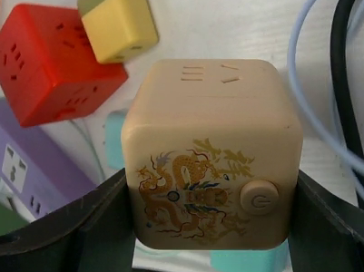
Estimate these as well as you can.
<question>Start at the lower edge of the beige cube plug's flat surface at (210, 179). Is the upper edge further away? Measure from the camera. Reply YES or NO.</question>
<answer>NO</answer>
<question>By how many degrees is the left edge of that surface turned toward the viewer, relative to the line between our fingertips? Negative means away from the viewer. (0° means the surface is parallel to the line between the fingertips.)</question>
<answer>0</answer>
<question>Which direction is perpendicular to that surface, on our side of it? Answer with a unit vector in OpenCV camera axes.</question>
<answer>[-0.08, 0.48, -0.87]</answer>
